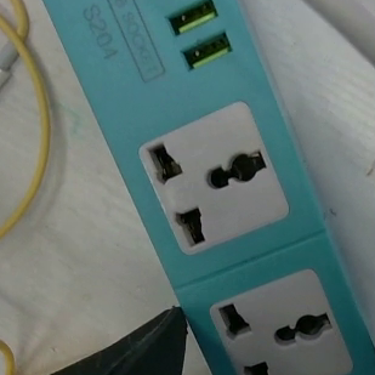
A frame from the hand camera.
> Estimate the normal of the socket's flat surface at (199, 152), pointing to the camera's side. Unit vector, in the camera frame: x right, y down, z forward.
x=-0.29, y=0.05, z=-0.96
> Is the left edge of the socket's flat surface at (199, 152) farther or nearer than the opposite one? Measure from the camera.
Farther
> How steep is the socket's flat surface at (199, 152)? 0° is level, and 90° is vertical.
0°
